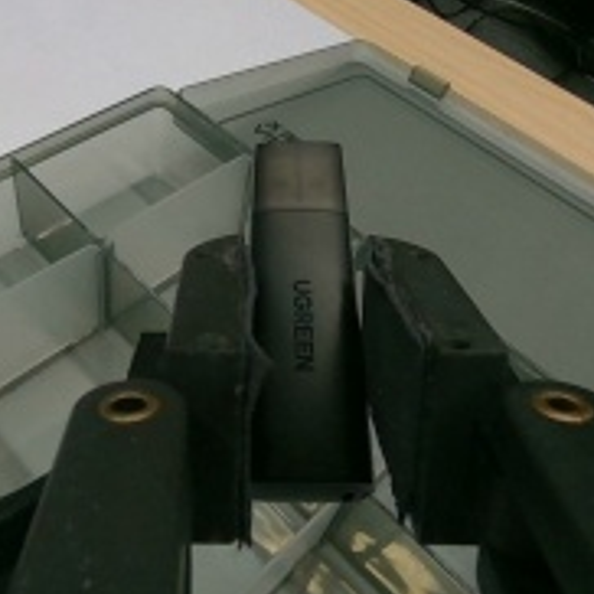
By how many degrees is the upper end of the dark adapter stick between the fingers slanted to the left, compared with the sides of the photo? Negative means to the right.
3
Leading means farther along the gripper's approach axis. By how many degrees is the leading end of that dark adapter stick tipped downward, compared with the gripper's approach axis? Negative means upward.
-51
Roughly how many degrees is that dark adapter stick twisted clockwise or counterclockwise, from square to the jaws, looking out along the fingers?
CCW by 2°
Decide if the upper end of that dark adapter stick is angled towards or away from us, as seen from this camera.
Away
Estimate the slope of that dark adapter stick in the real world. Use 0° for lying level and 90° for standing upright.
20°
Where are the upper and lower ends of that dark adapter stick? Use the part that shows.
(298, 142) and (316, 500)
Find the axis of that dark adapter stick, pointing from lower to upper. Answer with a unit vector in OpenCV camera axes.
(-0.04, -0.95, 0.30)
